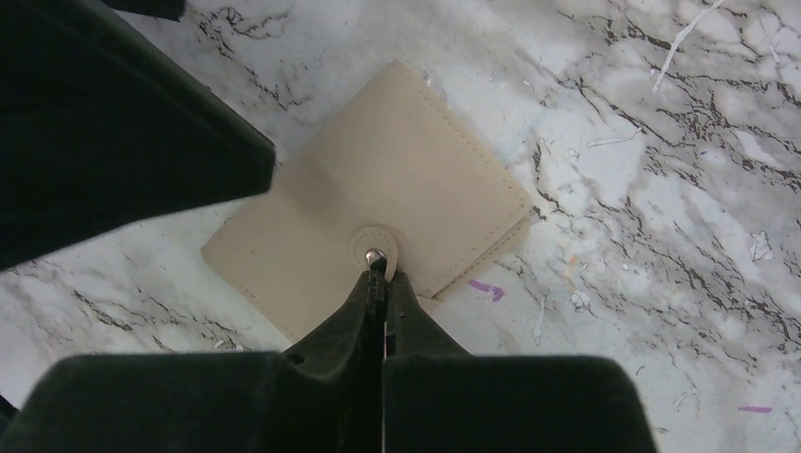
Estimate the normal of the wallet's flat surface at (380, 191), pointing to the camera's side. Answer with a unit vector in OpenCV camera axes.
(-0.11, 0.13, -0.99)

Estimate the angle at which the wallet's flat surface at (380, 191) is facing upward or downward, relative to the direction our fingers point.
Up by 42 degrees

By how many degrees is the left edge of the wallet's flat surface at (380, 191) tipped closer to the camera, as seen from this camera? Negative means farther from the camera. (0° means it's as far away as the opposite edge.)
-9

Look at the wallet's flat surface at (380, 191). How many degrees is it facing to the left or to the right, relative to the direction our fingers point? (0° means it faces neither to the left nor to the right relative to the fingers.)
Left by 7 degrees

